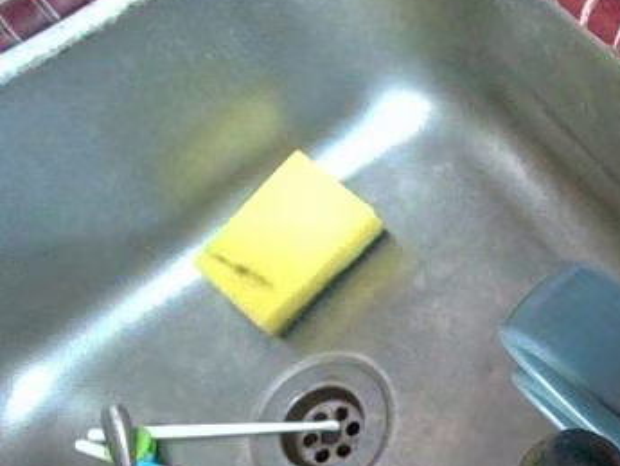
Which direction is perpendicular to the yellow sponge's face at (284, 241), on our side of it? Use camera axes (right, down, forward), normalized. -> [-0.46, -0.34, -0.82]
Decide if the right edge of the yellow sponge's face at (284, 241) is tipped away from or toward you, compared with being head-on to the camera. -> toward
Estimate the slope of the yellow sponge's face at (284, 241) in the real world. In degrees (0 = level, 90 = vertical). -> 10 degrees
